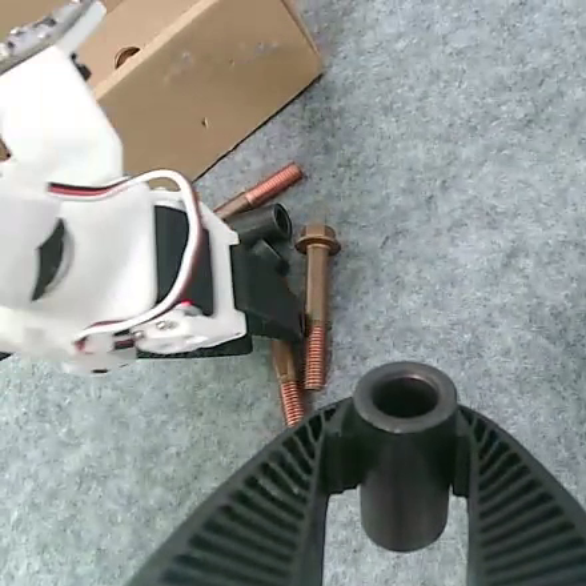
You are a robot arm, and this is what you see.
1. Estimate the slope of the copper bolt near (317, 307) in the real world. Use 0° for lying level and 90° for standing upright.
5 degrees.
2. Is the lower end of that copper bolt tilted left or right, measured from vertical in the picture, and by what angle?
Left by 1 degree.
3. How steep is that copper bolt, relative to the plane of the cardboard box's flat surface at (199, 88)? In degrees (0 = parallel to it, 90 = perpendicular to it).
56 degrees.
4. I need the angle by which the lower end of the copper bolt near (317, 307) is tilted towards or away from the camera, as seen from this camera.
Towards by 19 degrees.
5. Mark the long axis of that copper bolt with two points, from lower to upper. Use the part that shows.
(316, 389) and (318, 224)
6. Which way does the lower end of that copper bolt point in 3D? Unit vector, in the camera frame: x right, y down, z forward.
x=-0.03, y=0.94, z=-0.35
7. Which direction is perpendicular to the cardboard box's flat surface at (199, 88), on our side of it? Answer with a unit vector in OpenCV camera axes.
x=0.43, y=0.68, z=-0.60
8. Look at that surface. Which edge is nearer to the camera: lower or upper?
Upper.
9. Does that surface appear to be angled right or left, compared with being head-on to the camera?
Right.
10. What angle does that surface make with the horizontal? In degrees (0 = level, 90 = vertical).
89 degrees.
